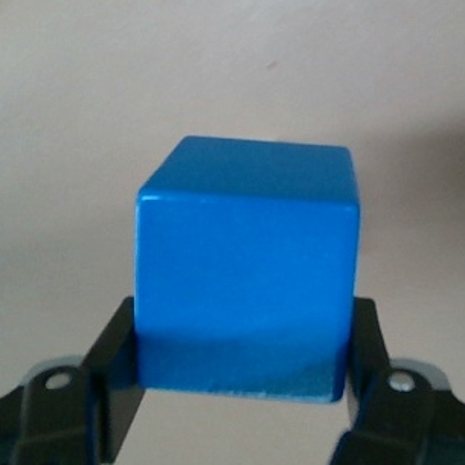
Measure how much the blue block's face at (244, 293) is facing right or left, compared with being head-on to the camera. Left by 8°
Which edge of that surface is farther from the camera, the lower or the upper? Lower
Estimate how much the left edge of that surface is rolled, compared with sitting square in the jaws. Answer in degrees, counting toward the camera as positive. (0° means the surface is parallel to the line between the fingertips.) -4
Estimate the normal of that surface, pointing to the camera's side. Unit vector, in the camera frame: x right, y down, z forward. (-0.15, 0.29, -0.95)
